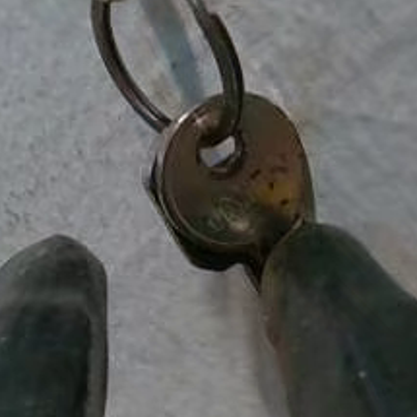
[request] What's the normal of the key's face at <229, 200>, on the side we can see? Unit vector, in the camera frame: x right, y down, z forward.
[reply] (0.10, 0.15, -0.98)
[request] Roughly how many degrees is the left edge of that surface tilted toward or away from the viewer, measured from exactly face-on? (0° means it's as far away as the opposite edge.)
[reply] 7° toward the viewer
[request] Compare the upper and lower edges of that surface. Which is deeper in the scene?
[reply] the lower edge
